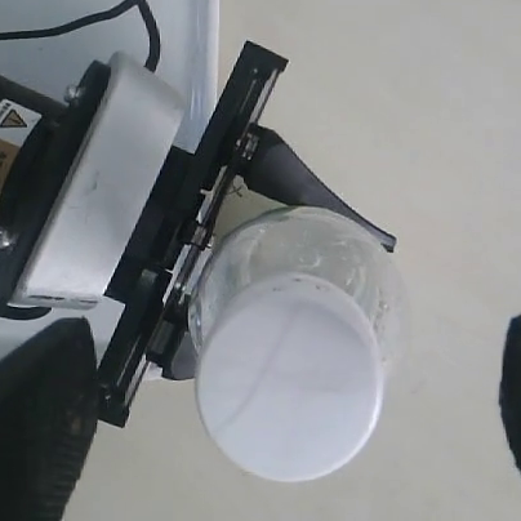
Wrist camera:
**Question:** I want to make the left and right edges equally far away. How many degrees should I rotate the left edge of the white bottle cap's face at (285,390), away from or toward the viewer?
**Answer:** Turn it 7 degrees toward the viewer

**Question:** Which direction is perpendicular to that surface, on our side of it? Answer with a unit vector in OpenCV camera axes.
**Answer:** (-0.16, 0.02, -0.99)

